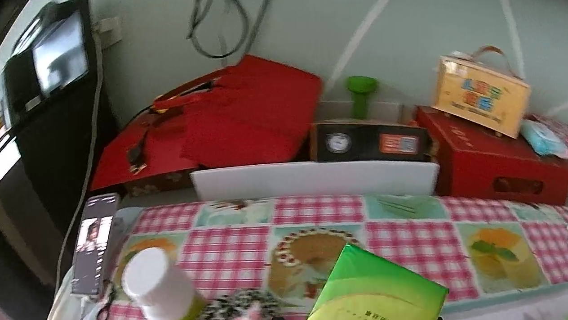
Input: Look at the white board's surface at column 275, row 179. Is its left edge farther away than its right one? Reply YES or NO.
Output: YES
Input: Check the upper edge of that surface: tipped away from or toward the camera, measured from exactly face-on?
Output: Toward.
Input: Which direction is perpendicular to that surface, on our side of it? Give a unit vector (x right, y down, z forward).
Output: [-0.19, 0.33, -0.93]
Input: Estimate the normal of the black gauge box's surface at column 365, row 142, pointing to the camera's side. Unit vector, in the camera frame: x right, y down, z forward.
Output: [-0.04, 0.17, -0.98]
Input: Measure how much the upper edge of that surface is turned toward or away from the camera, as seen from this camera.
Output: Toward by 7 degrees.
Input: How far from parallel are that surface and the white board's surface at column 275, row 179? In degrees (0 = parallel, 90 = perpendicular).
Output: 13 degrees.
